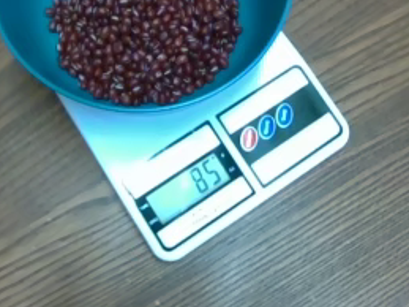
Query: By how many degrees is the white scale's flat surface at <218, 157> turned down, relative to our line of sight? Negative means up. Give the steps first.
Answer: Normal (right, down, forward): x=0.10, y=-0.11, z=-0.99
Result: -6
